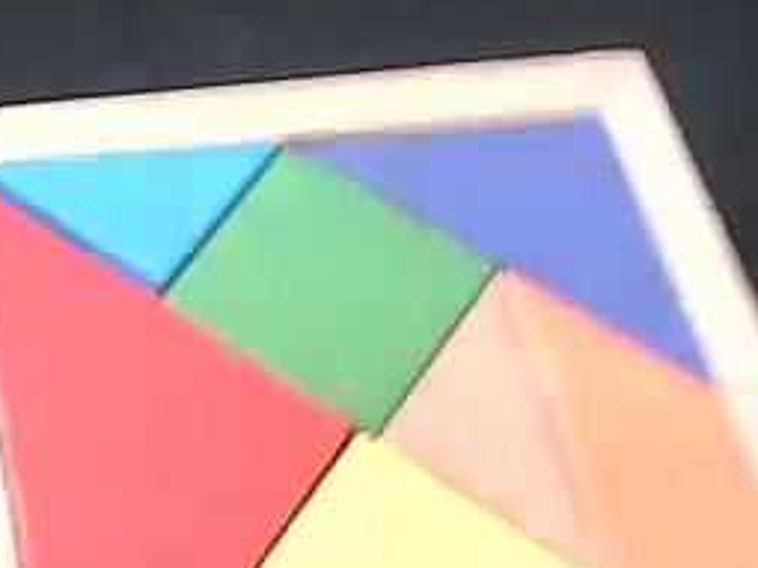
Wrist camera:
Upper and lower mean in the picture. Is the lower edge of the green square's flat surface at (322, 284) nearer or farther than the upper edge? Nearer
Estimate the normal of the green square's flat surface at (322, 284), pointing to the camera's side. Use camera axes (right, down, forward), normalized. [0.32, -0.48, -0.82]
